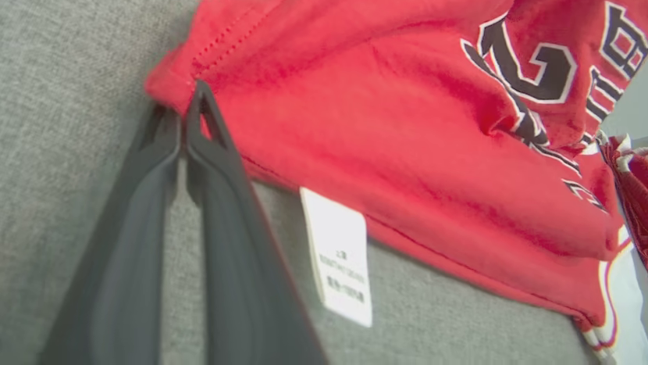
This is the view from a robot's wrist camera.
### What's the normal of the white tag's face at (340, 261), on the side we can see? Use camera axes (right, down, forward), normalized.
[0.73, -0.42, -0.54]

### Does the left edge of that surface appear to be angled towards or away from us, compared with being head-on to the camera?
towards

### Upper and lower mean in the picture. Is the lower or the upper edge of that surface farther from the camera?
upper

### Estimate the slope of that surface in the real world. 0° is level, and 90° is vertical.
18°

